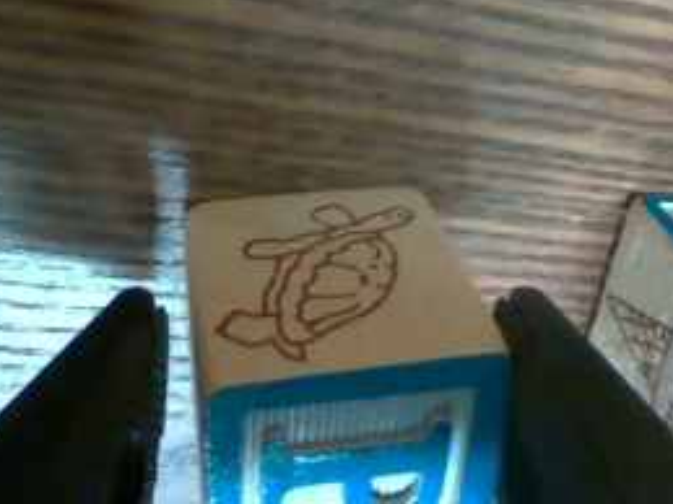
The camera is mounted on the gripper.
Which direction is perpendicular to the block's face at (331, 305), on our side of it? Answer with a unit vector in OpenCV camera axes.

(0.01, -0.83, -0.56)

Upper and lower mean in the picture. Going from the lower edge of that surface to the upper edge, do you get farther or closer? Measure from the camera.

Farther.

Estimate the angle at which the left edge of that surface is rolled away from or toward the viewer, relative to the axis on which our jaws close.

0°.

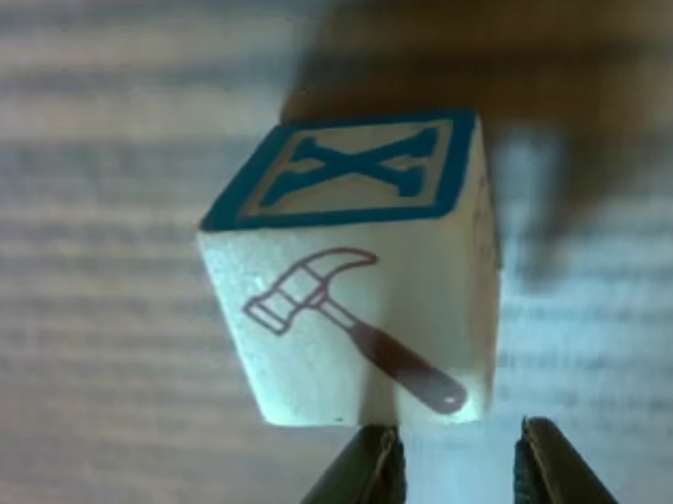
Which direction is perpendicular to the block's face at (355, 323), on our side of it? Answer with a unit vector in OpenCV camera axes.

(-0.21, 0.51, -0.84)

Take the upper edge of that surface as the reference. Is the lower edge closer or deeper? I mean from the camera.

Deeper.

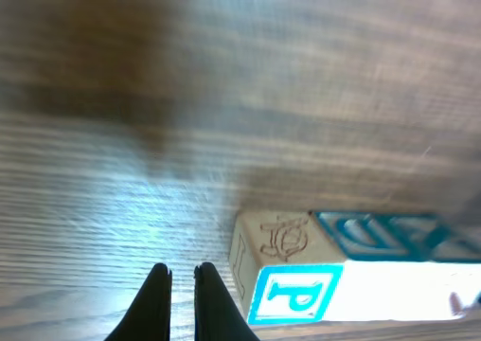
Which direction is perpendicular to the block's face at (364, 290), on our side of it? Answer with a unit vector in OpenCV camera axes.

(0.26, 0.42, -0.87)

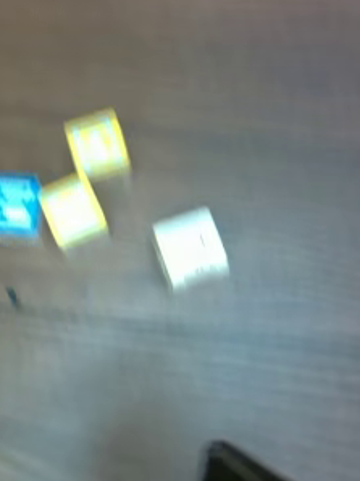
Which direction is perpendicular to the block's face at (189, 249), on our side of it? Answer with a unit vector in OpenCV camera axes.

(0.05, -0.23, -0.97)

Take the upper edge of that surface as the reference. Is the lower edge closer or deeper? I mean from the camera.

Closer.

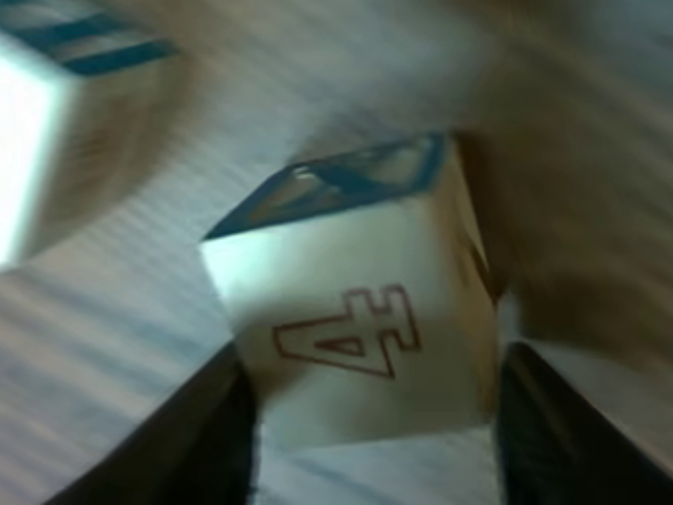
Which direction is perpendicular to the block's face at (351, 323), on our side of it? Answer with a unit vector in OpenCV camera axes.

(-0.20, 0.39, -0.90)

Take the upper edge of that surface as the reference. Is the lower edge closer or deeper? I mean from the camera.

Deeper.

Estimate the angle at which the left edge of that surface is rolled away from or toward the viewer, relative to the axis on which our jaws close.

Away by 8°.

